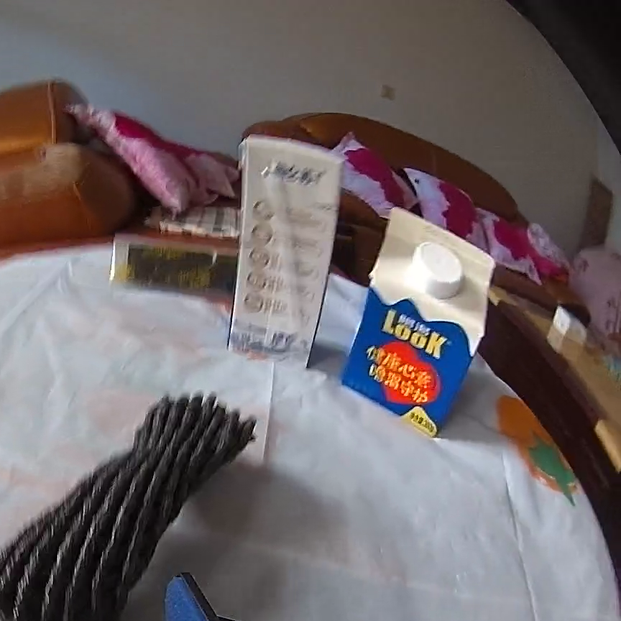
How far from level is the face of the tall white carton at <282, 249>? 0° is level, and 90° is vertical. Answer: 88°
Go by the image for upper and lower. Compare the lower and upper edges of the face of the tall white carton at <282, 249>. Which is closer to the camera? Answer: Upper
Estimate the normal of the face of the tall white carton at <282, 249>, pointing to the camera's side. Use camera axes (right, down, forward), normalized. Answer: x=0.02, y=0.39, z=-0.92
